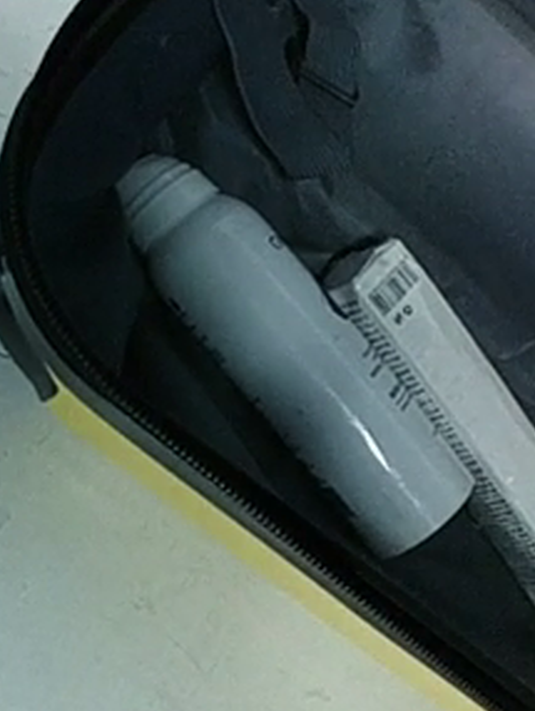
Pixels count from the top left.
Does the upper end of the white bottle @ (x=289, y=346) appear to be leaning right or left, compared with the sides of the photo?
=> Left
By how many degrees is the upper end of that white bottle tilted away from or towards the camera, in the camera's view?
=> 0 deg
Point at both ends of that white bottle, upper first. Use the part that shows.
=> (x=135, y=166) and (x=435, y=532)
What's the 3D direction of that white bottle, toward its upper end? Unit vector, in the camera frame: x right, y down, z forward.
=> (-0.64, -0.77, 0.00)
